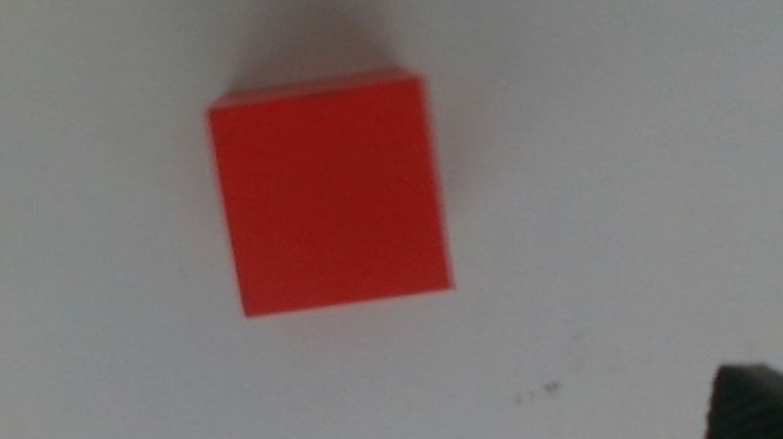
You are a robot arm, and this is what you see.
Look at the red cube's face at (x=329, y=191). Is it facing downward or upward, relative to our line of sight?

Downward

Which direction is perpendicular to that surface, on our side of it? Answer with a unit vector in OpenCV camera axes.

[0.06, 0.21, -0.98]

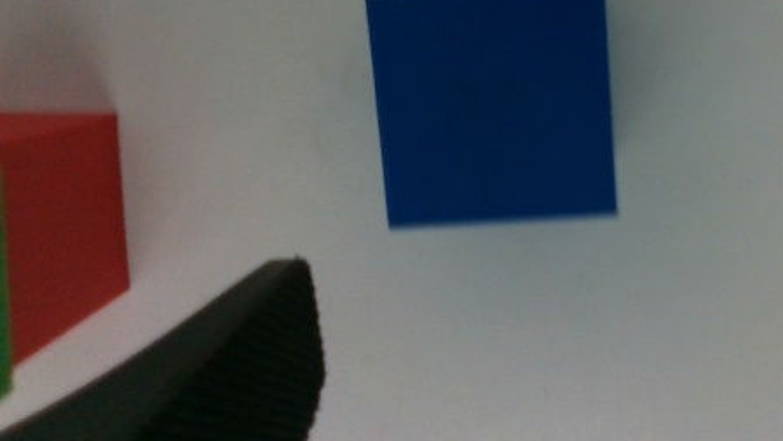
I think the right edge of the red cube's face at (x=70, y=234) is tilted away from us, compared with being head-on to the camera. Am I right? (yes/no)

Yes

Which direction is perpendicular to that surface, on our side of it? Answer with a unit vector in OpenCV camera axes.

[0.94, 0.05, -0.34]

